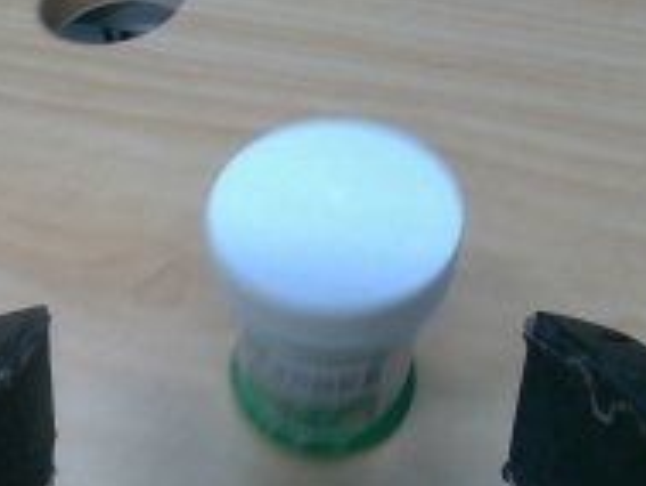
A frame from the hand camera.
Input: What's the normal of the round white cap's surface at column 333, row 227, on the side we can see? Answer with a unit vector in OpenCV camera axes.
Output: (0.04, -0.61, -0.79)
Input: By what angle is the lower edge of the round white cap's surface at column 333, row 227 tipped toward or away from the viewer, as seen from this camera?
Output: Toward by 39 deg
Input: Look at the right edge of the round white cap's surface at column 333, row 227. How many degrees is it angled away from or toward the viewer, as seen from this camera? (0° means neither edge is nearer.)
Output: Away by 4 deg
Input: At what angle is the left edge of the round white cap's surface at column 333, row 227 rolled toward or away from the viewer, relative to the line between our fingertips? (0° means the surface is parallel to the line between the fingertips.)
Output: Away by 5 deg
